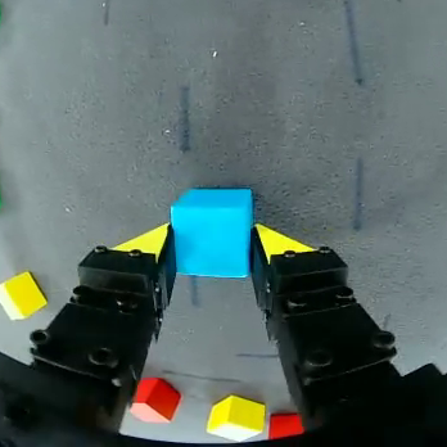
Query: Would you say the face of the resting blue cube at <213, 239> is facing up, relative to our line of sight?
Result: Nope
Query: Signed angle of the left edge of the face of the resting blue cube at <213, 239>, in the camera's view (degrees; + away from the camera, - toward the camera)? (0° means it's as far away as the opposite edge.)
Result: 7
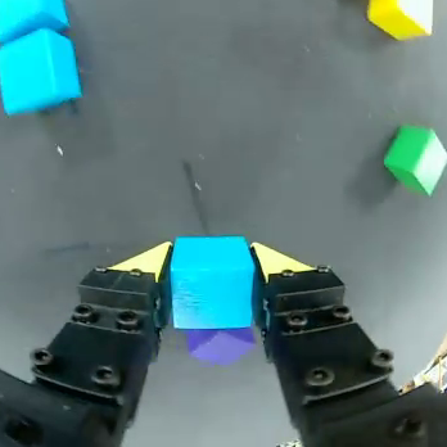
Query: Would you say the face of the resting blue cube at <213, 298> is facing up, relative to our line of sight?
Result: Nope
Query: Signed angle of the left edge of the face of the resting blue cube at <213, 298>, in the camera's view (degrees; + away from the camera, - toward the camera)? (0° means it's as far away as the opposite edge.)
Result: -3
